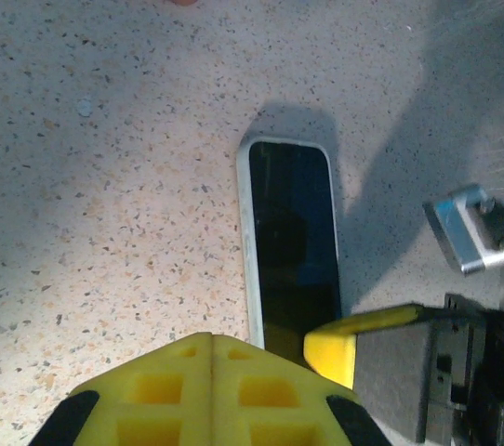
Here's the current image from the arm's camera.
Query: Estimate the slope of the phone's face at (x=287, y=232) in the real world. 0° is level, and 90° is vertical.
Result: 4 degrees
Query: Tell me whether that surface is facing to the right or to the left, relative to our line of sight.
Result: To the right
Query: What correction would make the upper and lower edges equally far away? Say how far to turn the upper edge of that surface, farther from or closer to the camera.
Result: Turn it 1 degree closer to the camera
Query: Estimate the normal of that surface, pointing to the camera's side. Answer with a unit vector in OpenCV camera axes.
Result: x=0.63, y=-0.03, z=-0.78
